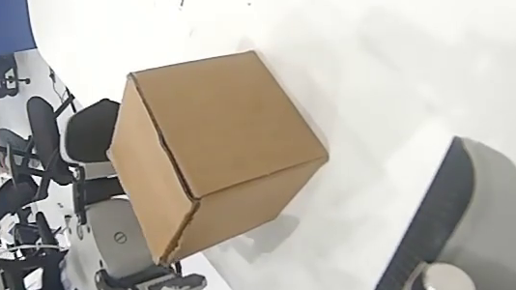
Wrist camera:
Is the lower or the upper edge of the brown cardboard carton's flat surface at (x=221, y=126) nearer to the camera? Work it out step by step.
Normal (right, down, forward): (0.40, -0.52, -0.75)
Result: lower

